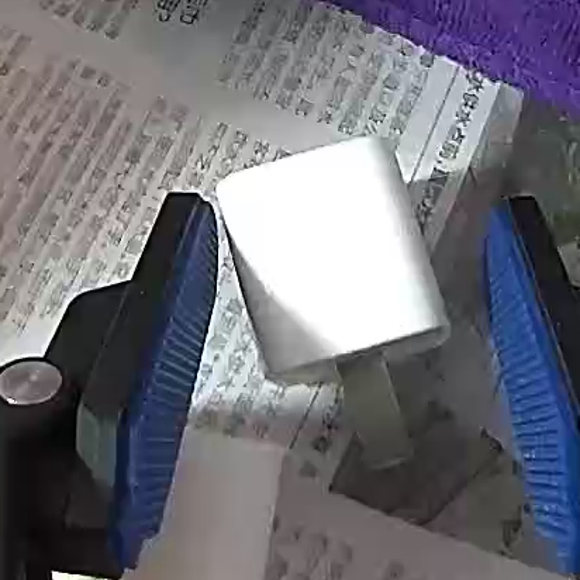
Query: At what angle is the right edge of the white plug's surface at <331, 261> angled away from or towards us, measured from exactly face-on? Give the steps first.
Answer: Normal (right, down, forward): [-0.16, -0.15, -0.97]
Result: Towards by 7°.
